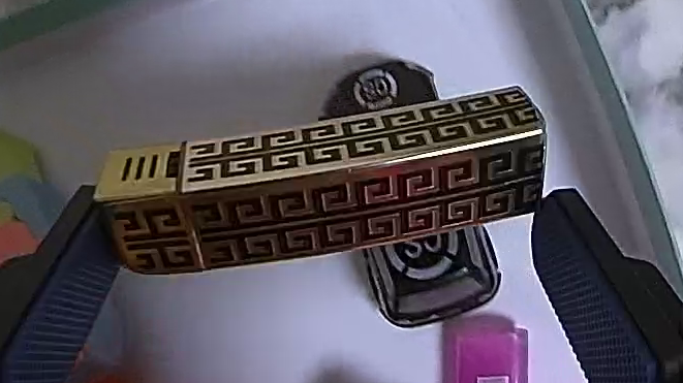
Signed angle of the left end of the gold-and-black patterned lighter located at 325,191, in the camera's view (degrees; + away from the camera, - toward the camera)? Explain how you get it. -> Ends: left 100,229; right 547,139
Axis, right to left (right, down, forward): (-0.98, 0.20, -0.02)
Result: 0
